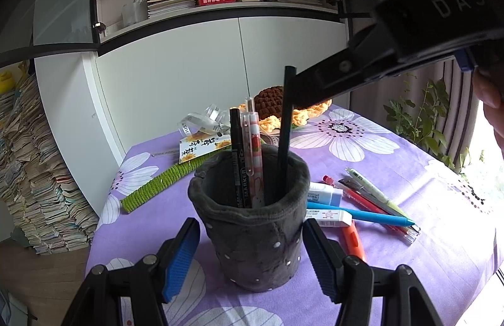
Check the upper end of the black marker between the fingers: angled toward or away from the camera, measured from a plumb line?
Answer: away from the camera
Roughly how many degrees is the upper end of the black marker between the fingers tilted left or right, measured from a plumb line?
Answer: 5° right
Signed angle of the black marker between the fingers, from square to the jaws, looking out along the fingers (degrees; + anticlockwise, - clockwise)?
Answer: 6
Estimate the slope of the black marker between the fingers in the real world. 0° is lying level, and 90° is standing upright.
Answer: 58°
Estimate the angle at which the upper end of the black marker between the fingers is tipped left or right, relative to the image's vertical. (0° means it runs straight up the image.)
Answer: 6° left
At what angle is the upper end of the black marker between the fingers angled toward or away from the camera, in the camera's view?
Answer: 2° away from the camera
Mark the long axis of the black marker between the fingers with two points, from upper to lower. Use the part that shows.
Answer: (233, 108) and (244, 208)
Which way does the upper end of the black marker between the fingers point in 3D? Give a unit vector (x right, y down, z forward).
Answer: x=-0.10, y=-0.99, z=0.00
